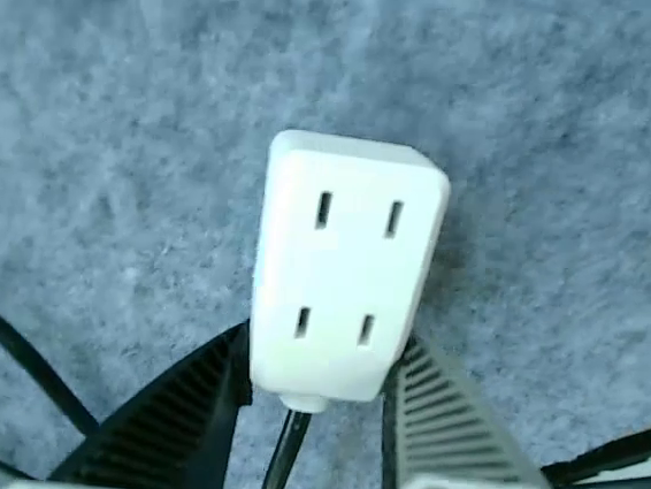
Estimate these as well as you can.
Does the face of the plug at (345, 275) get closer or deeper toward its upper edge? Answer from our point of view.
Closer.
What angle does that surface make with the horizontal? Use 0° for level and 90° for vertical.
6°.
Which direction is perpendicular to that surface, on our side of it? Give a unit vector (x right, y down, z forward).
[0.02, 0.43, -0.90]
